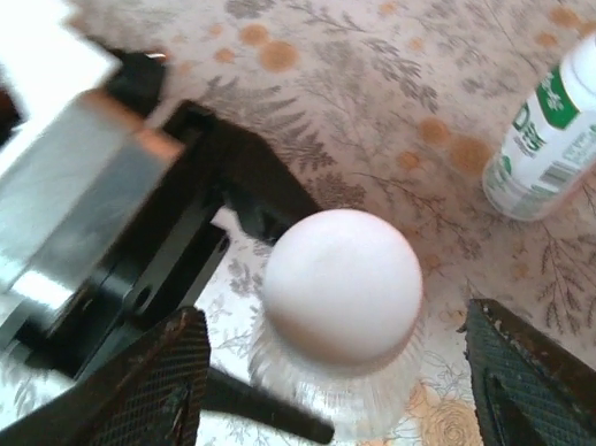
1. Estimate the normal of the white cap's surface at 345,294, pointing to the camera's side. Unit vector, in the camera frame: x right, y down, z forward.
(0.07, -0.37, -0.93)
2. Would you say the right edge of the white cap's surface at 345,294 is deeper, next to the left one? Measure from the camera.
Yes.
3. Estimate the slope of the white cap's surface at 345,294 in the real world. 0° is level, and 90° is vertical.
10 degrees.
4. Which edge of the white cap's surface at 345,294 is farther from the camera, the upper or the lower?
Upper.
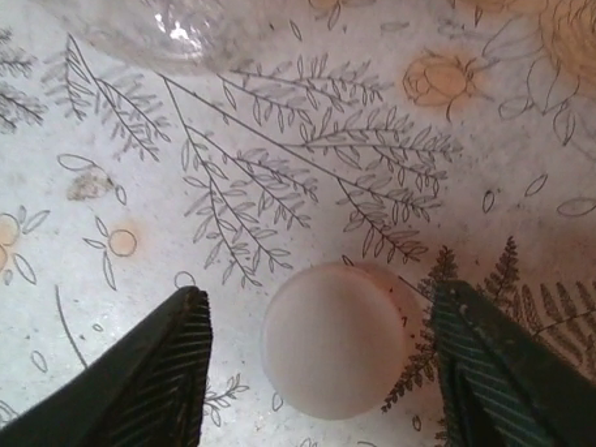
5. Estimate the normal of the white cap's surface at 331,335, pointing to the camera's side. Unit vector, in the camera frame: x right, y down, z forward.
(-0.09, -0.04, -0.99)
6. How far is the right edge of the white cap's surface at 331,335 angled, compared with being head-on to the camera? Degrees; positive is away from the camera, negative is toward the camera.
-2
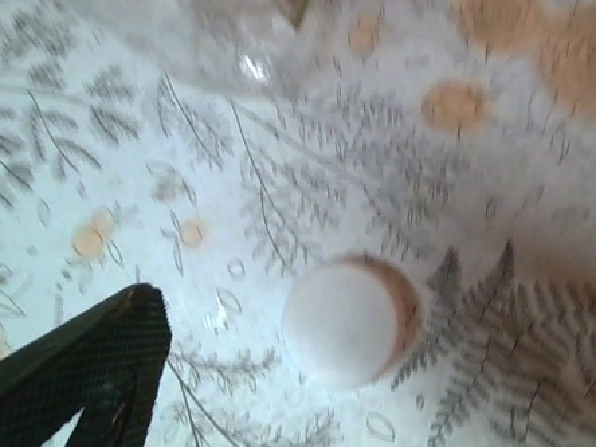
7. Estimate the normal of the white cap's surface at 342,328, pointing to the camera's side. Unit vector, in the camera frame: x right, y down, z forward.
(-0.31, -0.11, -0.94)
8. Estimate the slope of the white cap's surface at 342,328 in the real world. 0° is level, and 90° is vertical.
2 degrees.
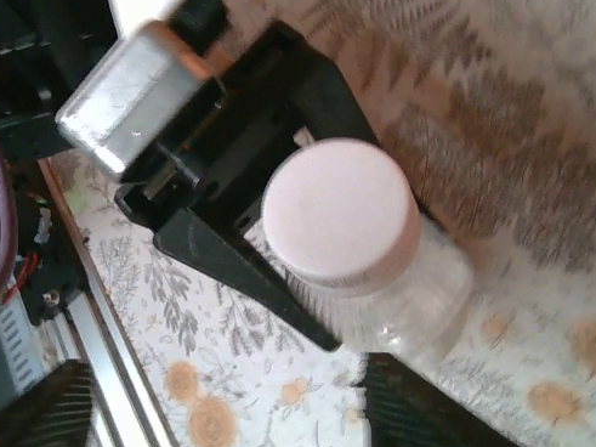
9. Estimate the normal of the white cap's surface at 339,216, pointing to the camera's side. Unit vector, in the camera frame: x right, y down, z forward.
(-0.17, -0.25, -0.95)
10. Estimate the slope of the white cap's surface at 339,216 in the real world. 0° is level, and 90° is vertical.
10 degrees.
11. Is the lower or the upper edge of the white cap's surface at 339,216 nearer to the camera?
Lower.
